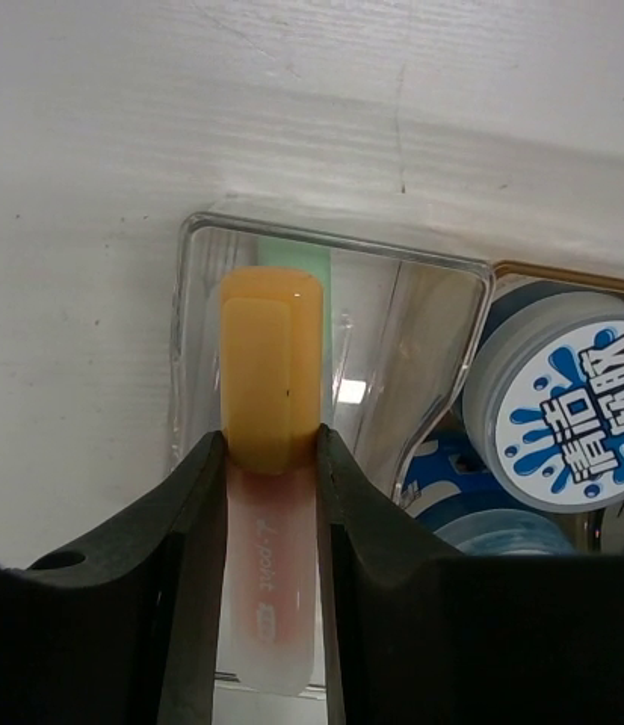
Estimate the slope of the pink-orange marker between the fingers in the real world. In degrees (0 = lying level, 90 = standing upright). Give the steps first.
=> Ends: upper (273, 268); lower (270, 694)
Axis, lower to upper (right, down, forward): [0.04, -0.90, -0.44]
Up: [0.14, 0.40, -0.91]
Result: 2°
